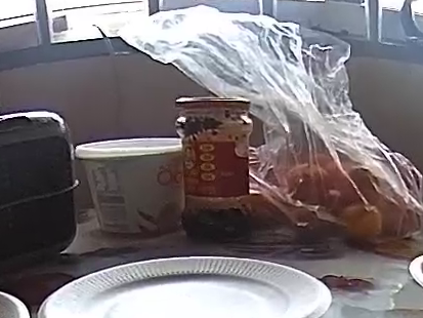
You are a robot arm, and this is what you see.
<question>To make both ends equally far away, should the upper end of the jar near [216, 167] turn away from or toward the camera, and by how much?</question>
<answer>Turn it away from the camera by 7°</answer>
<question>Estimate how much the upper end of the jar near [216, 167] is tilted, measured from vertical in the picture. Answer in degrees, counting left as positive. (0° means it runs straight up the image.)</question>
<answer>3</answer>
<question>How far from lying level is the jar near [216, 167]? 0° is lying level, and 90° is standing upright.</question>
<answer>88°</answer>
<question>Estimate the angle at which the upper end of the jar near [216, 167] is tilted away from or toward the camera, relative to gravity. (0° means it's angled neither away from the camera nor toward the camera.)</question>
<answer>Away from the camera by 2°</answer>
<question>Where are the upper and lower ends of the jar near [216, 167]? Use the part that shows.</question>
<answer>[212, 96] and [219, 239]</answer>
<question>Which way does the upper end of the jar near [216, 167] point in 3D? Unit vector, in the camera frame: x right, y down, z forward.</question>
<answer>x=-0.04, y=-0.99, z=-0.11</answer>
